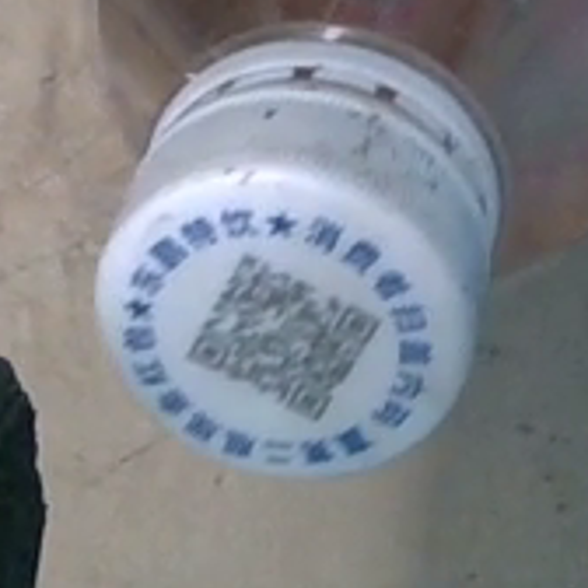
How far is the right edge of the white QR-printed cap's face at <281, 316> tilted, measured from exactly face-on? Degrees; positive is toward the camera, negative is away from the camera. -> 14
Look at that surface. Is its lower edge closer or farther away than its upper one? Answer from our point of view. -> Farther away.
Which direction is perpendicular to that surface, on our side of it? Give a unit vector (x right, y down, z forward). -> [-0.19, 0.59, -0.78]
